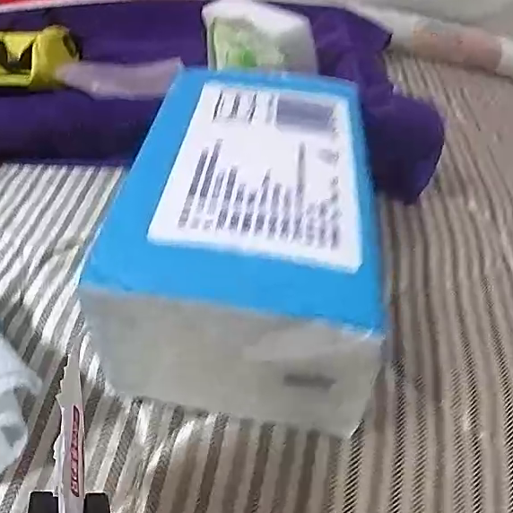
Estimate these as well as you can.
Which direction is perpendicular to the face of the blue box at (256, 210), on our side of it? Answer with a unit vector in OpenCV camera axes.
(0.05, -0.74, -0.67)
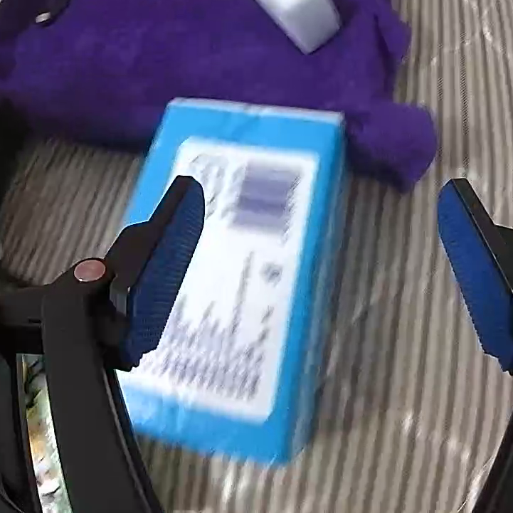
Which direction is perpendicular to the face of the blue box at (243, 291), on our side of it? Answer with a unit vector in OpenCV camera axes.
(-0.18, -0.24, -0.95)
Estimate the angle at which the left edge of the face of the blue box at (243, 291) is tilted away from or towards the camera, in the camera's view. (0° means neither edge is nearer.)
Away from the camera by 12°.
